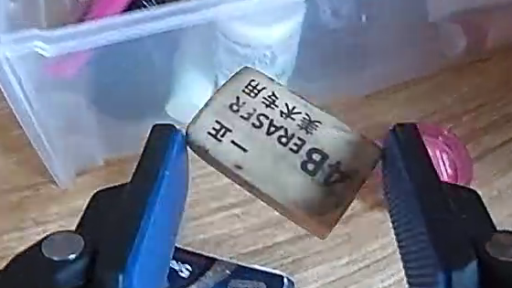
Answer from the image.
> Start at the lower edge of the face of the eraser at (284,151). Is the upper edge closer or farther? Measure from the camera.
farther
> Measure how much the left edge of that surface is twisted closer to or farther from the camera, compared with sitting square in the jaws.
1° farther
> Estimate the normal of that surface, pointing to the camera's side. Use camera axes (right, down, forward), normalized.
(-0.06, -0.33, -0.94)
